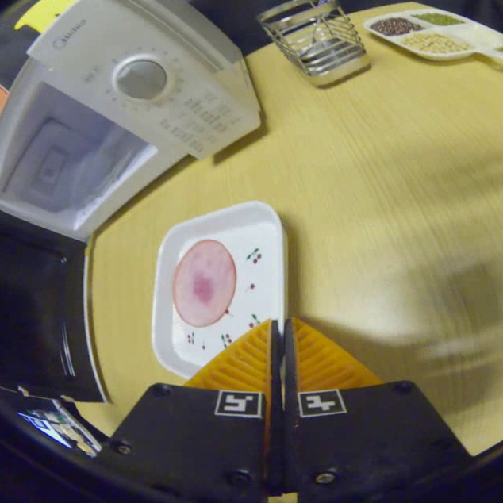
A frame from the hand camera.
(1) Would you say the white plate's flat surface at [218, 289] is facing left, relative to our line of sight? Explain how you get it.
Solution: Normal (right, down, forward): (-0.56, -0.20, -0.80)
Result: yes
